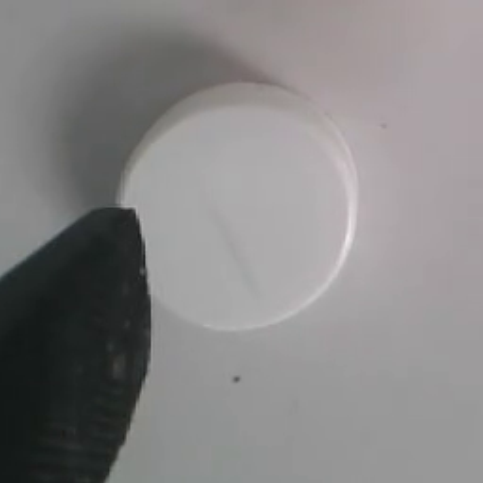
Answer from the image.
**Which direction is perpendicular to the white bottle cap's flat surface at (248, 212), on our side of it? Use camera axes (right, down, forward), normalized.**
x=-0.07, y=0.29, z=-0.96

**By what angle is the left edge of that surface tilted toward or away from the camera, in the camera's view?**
4 degrees away.

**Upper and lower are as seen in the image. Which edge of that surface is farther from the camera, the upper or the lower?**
Lower.

